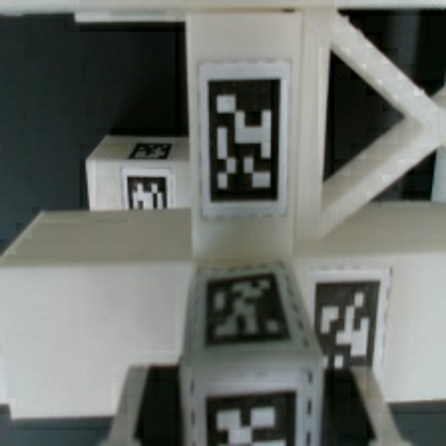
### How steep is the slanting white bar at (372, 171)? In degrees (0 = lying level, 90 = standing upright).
1 degree

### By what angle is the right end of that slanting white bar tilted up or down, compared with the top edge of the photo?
37 degrees up

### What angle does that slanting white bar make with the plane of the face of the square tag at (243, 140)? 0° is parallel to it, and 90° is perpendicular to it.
1 degree

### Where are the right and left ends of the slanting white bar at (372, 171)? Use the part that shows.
(439, 120) and (315, 215)

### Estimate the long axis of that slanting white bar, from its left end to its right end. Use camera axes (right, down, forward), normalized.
(0.90, -0.40, -0.15)

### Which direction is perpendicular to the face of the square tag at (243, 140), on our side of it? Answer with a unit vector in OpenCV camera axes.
(0.01, 0.34, -0.94)

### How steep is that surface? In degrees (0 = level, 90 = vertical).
2 degrees

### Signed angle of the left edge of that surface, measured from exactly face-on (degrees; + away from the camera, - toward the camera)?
-4

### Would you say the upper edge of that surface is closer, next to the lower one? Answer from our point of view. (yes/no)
yes

